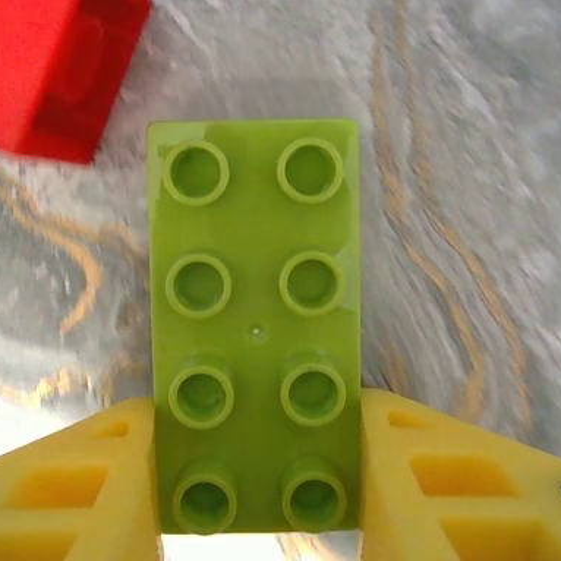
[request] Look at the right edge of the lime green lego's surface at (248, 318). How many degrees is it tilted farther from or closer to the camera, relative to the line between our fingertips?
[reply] Farther by 1°
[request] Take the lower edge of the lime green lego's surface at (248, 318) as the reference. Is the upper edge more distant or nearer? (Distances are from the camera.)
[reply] Nearer
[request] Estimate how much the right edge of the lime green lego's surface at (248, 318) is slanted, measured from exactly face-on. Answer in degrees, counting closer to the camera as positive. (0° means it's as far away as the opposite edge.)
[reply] 0
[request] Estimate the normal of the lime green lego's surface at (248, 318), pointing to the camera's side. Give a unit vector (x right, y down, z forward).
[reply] [0.06, 0.15, -0.99]
